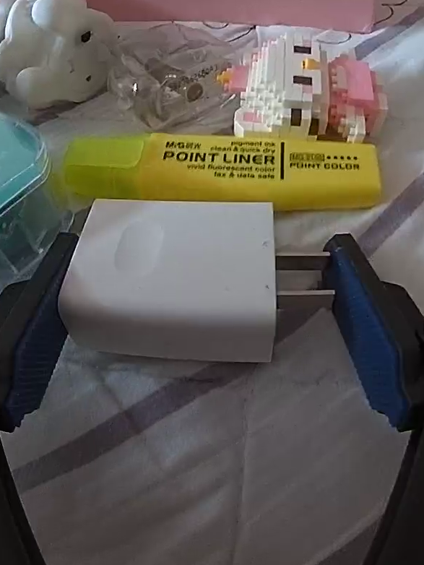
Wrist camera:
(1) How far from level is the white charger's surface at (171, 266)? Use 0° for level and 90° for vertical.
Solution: 7 deg
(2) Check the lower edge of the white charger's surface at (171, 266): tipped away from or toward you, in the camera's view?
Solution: toward
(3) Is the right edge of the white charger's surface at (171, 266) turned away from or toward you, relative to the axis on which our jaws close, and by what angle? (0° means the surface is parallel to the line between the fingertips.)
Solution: 4 deg toward
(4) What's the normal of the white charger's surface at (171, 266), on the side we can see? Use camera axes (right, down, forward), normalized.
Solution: (-0.05, -0.56, -0.83)
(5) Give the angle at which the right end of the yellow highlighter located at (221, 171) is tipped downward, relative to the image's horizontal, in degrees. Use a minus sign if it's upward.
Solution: 2
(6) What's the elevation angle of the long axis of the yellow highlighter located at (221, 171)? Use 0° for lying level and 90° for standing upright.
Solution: 0 deg
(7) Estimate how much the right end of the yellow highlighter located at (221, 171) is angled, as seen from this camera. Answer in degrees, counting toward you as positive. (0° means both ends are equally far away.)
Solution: 7
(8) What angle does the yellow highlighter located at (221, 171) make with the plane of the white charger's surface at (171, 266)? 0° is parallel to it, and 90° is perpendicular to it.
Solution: 0 deg
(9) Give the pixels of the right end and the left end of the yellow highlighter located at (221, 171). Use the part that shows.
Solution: (381, 176) and (62, 163)
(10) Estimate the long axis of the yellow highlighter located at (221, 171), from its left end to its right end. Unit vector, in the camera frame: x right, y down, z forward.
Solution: (0.99, 0.08, -0.11)
